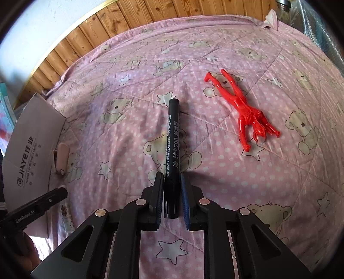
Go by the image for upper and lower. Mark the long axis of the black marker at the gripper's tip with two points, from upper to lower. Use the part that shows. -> [173, 98] and [170, 218]
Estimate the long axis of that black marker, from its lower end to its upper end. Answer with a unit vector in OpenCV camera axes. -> [0.02, -0.90, 0.44]
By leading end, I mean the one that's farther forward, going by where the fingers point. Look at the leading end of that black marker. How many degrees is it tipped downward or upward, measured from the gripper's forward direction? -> upward by 51 deg
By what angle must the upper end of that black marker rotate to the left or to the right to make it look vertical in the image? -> turn it to the left by 1 deg
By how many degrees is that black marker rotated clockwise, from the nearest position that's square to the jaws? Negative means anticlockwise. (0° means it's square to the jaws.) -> 2
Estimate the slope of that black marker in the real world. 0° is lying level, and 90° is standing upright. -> 2 deg
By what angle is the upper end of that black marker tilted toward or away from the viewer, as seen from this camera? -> away from the viewer by 22 deg
